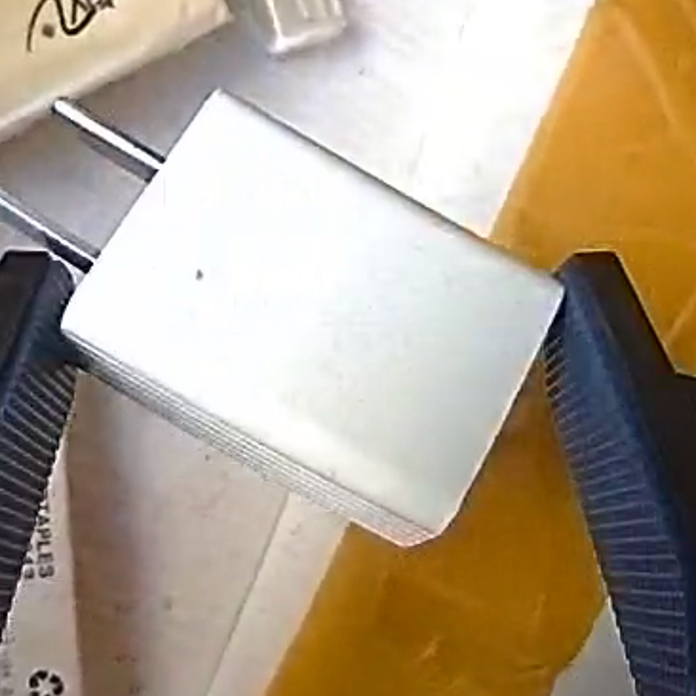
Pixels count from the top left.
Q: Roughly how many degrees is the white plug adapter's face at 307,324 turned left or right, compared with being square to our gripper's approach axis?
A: Right by 7 degrees
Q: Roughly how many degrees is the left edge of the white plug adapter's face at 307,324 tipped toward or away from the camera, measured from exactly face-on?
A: Toward by 7 degrees
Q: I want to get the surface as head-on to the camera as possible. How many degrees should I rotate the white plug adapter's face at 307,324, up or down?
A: Turn it down by 10 degrees
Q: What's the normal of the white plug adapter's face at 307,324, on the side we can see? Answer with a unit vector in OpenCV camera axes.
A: (0.15, -0.16, -0.98)
